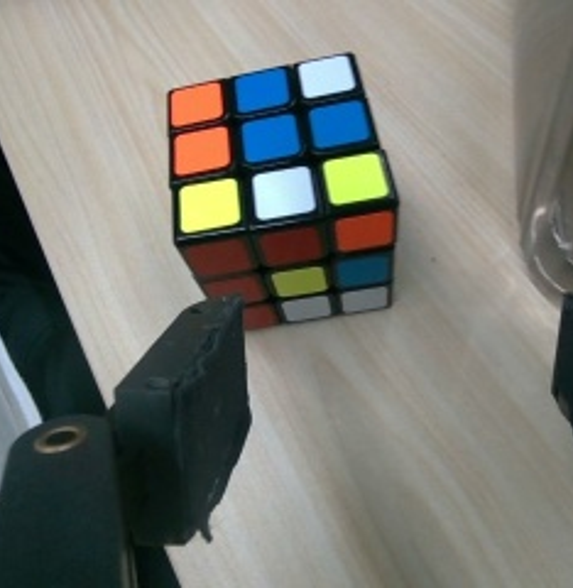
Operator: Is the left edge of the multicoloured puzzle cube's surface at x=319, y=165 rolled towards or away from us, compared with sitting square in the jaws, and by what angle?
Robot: Away by 5°
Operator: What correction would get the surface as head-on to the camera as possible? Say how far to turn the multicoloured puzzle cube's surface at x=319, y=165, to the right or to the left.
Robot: Turn it right by 10°
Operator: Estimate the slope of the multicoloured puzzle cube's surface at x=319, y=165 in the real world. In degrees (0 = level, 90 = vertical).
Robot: 0°
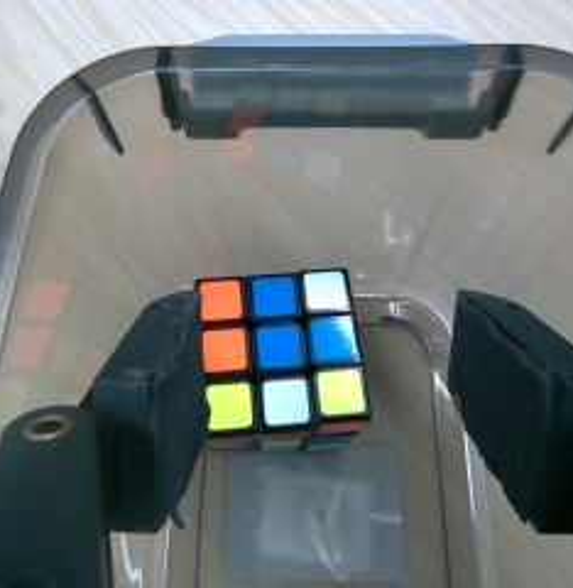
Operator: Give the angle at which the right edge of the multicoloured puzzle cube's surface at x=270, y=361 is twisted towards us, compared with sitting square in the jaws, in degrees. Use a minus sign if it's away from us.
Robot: 0
